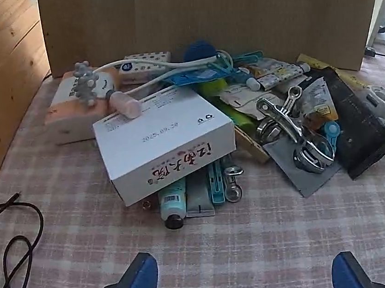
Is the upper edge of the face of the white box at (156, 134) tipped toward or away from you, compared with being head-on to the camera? Away from me
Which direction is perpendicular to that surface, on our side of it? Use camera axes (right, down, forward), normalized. [-0.24, -0.78, -0.58]
